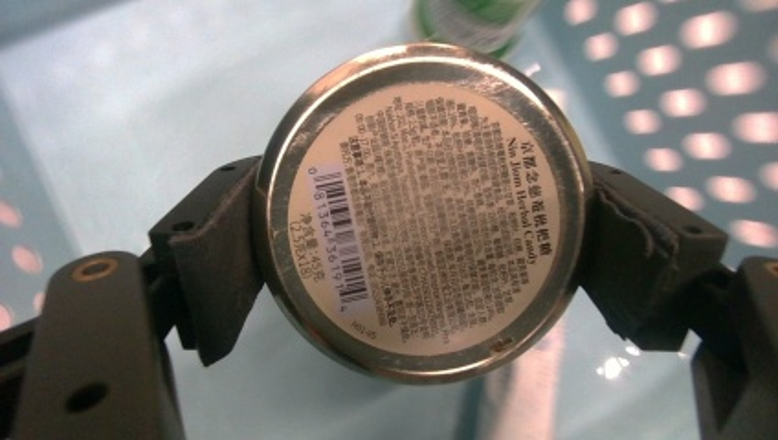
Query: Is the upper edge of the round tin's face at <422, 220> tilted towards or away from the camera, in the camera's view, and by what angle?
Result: 6° towards.
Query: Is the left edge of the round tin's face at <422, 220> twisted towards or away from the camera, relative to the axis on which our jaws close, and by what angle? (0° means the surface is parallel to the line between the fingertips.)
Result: 2° towards.
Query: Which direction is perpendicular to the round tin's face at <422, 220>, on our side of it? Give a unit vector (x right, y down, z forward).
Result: (0.04, 0.11, -0.99)
